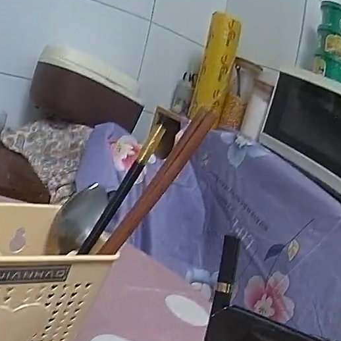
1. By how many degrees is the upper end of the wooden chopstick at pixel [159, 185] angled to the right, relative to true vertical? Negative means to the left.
18
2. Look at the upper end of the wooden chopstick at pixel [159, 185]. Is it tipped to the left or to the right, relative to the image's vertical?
right
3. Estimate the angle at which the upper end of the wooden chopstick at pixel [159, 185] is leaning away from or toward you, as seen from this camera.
5 deg away
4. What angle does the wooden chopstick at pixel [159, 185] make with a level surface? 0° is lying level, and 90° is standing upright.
66 deg
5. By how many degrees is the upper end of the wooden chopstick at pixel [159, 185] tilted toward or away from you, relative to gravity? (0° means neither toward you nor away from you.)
17 deg away
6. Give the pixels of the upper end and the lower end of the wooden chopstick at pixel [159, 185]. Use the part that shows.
[210, 111] and [102, 256]
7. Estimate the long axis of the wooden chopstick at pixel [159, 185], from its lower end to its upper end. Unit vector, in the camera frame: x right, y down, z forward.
x=0.61, y=-0.78, z=0.12
